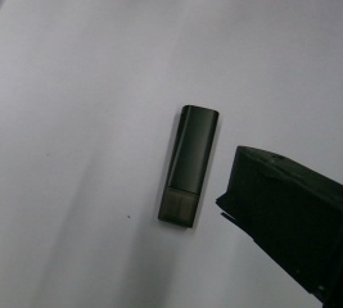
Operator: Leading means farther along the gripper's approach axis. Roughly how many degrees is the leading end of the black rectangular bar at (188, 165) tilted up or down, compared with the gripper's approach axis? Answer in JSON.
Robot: {"direction": "up", "degrees": 58}
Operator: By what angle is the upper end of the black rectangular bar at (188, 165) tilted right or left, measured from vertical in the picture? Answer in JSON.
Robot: {"direction": "right", "degrees": 12}
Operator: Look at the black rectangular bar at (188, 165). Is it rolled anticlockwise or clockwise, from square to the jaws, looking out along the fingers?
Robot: clockwise
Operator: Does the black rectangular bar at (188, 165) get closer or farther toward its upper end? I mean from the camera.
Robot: farther
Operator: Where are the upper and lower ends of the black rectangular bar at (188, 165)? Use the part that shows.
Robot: (200, 107) and (176, 223)
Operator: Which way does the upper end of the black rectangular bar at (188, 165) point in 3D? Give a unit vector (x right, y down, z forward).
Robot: x=0.20, y=-0.93, z=0.32
